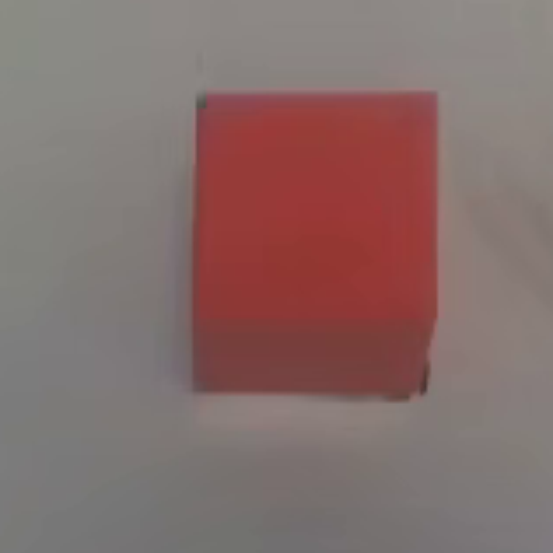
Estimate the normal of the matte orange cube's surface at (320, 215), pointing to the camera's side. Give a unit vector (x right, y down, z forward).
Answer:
(-0.02, -0.31, -0.95)
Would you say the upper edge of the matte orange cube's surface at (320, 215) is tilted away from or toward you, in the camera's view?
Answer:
Away
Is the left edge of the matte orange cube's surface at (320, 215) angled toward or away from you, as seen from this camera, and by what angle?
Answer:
0 degrees
